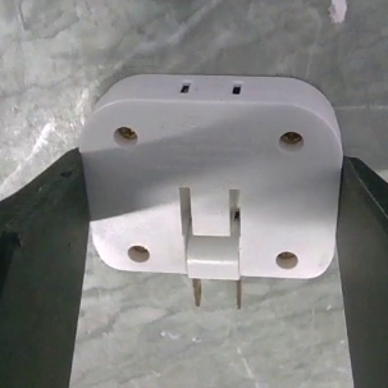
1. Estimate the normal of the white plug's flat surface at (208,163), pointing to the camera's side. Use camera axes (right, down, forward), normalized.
x=-0.15, y=0.61, z=-0.78
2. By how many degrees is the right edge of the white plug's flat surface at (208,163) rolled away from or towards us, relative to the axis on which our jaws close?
Towards us by 4°
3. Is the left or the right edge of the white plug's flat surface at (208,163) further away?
The left edge
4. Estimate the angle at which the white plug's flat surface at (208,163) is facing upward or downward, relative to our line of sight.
Downward by 35°
